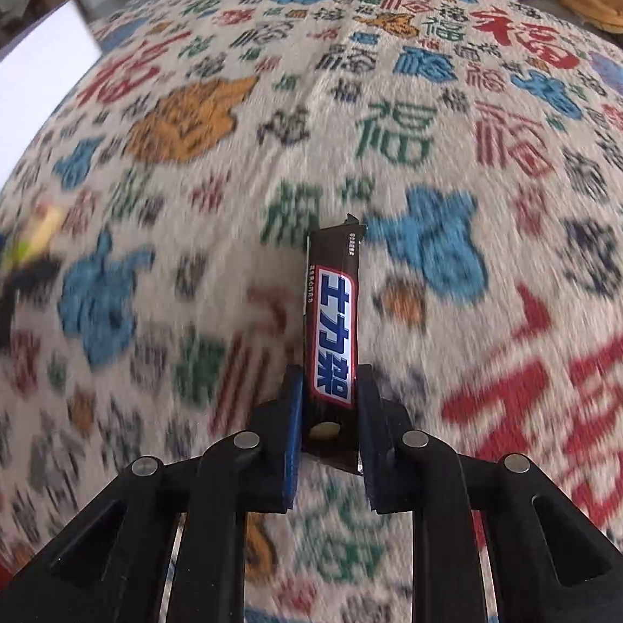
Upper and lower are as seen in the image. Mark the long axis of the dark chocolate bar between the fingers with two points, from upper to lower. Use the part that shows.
(338, 214) and (325, 471)
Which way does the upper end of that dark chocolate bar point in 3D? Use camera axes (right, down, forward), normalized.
(0.07, -0.95, 0.31)
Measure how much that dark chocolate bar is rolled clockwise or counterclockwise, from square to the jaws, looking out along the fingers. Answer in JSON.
{"direction": "CW", "degrees": 4}
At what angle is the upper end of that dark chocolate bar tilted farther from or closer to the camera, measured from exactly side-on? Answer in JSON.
{"direction": "farther", "degrees": 15}
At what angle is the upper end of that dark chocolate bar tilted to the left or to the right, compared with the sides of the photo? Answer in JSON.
{"direction": "right", "degrees": 3}
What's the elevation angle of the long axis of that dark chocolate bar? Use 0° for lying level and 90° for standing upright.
3 degrees
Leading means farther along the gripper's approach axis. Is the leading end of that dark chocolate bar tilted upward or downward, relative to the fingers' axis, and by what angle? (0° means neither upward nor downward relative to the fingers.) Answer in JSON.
{"direction": "up", "degrees": 53}
